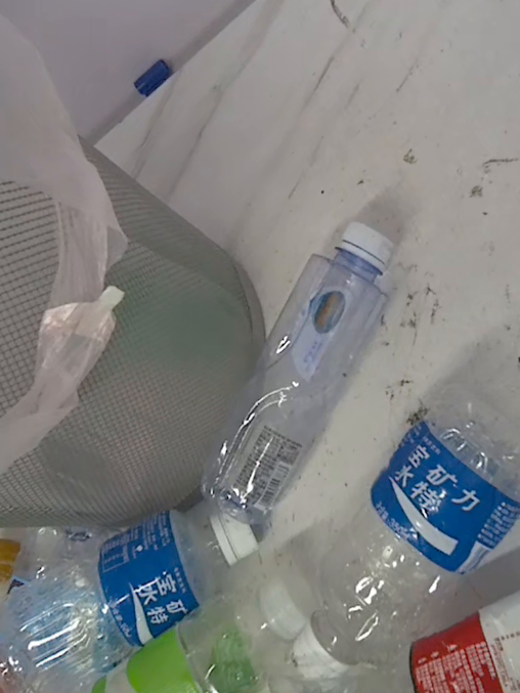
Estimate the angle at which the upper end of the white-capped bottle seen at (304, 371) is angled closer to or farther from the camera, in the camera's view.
Closer to the camera by 2 deg.

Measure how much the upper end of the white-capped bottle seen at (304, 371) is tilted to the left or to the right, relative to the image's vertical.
To the right by 27 deg.

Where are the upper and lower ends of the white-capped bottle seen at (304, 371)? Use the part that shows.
(376, 230) and (231, 515)

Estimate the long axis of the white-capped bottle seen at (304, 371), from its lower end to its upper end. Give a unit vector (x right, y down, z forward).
(0.48, -0.88, -0.04)

